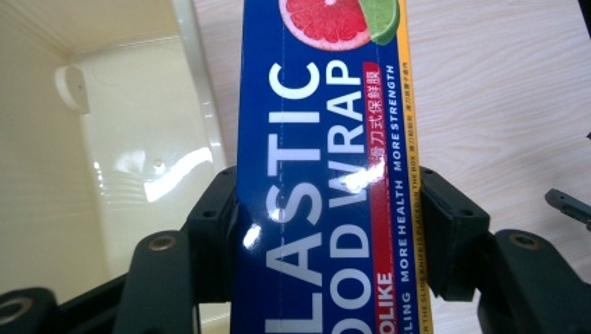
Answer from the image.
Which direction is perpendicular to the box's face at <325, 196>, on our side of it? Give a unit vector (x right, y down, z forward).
x=0.00, y=-0.19, z=-0.98
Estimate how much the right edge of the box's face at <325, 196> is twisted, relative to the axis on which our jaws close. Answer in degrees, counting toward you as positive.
0
